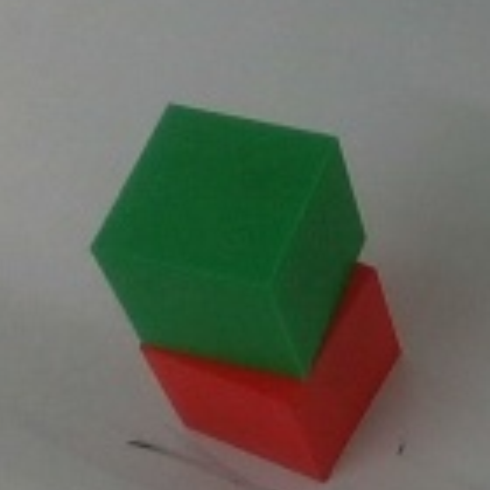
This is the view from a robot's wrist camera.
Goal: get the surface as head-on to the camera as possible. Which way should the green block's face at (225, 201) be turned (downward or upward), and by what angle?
Turn it 35° down.
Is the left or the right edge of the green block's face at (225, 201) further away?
Left.
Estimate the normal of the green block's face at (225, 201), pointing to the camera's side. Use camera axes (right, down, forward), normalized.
[-0.23, -0.53, -0.81]
